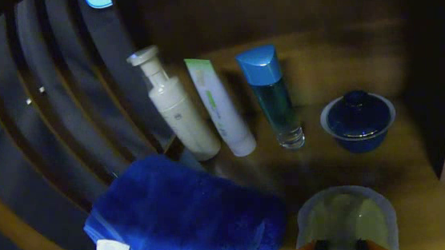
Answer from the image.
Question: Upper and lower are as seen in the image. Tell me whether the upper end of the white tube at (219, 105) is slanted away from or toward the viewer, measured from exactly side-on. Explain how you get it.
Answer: Ends: upper (193, 55); lower (248, 154)
Axis, lower to upper (right, down, forward): x=-0.43, y=-0.76, z=-0.49
Result: Toward.

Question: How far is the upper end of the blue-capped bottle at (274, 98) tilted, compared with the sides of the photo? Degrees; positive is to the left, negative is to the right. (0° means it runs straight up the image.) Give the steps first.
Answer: Ends: upper (253, 48); lower (296, 148)
Result: 24

